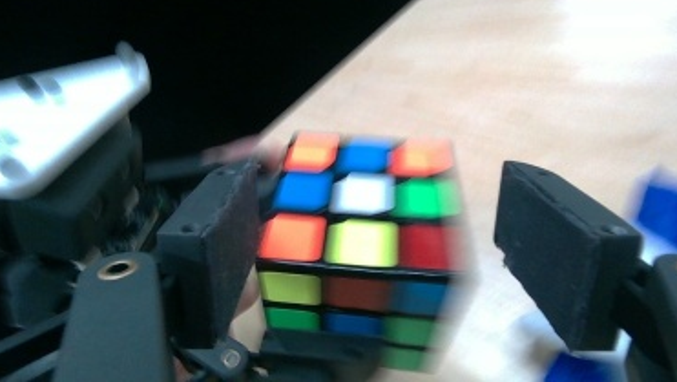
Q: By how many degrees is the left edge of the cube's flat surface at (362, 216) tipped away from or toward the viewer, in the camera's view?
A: 6 degrees toward.
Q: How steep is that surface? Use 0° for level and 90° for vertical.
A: 29 degrees.
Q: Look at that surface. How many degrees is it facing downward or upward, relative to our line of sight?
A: 40 degrees up.
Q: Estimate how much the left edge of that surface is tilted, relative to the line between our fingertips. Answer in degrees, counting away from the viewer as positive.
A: -2
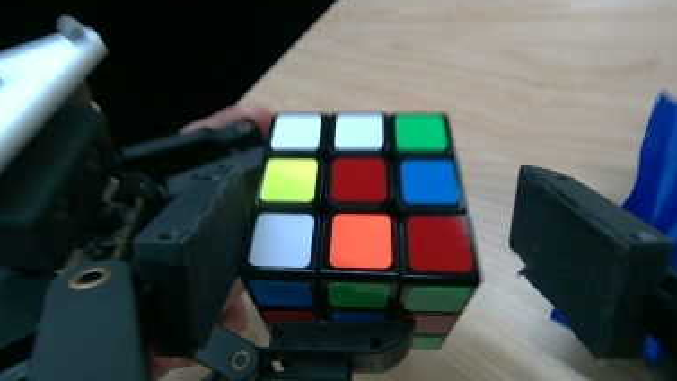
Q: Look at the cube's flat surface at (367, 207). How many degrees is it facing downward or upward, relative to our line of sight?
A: 31 degrees up.
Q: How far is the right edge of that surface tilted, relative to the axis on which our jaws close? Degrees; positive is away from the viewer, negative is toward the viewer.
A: -2
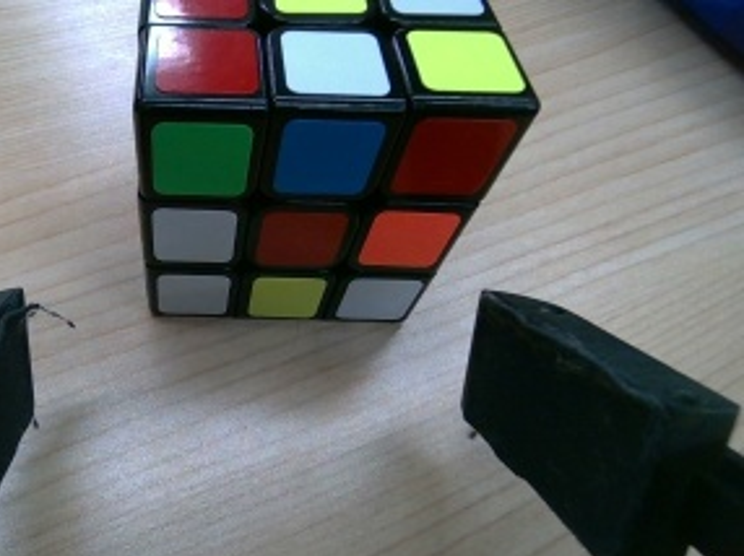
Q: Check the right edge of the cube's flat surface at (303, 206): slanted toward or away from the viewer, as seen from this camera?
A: Away.
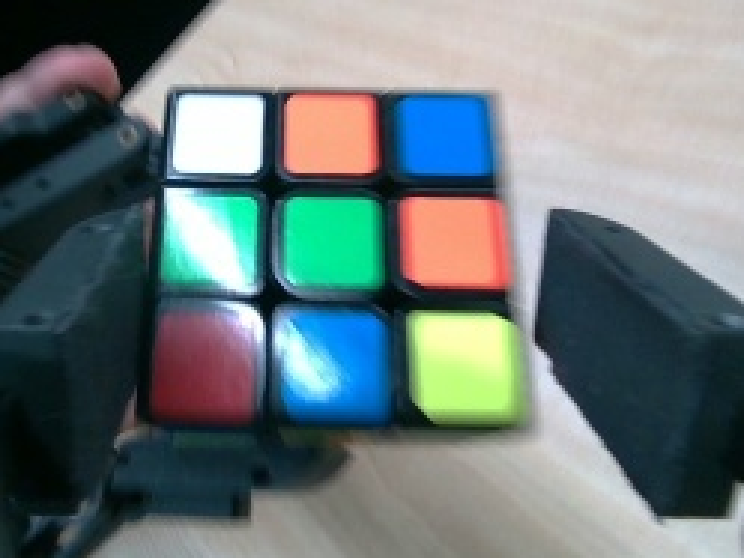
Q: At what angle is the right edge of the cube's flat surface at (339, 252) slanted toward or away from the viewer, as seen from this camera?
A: 4 degrees away.
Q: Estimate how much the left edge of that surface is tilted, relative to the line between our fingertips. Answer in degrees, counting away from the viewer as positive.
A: 0
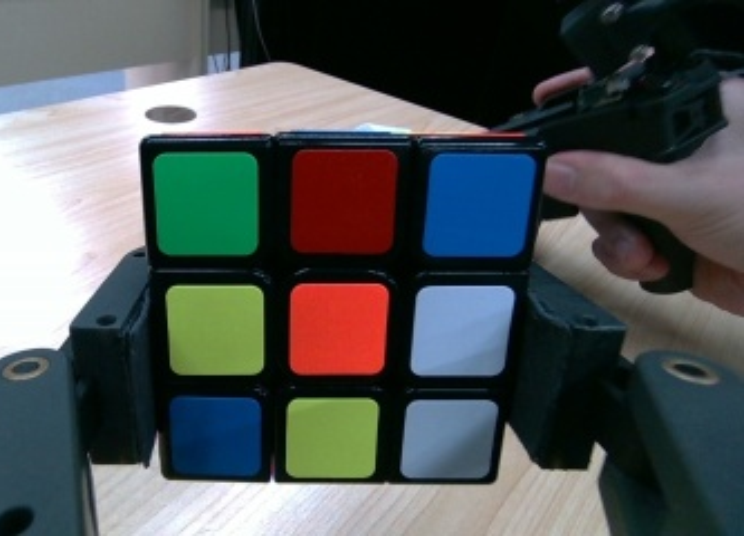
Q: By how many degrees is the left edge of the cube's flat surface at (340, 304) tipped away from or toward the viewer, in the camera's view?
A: 6 degrees toward.
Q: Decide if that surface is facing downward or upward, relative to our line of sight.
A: Down.
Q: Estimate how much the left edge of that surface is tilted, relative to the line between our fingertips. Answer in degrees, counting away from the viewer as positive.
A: 2
